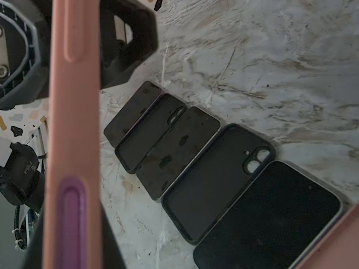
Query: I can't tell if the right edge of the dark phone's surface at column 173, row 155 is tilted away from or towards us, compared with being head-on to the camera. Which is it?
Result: Towards us.
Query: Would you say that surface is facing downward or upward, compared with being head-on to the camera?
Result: Upward.
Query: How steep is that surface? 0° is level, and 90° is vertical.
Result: 1 deg.
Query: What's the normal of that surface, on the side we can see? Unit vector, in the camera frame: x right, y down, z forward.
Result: x=-0.51, y=-0.51, z=-0.69
